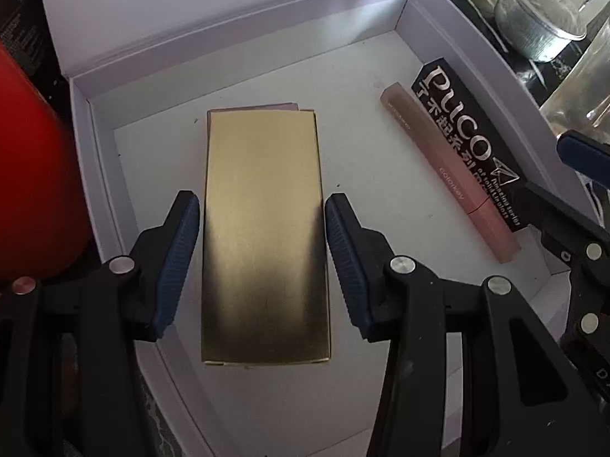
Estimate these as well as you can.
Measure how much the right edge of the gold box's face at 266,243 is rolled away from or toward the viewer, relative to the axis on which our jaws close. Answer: toward by 2 degrees
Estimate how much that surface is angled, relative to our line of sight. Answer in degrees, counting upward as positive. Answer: 5
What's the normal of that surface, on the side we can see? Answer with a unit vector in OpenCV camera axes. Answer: x=0.12, y=-0.13, z=-0.98
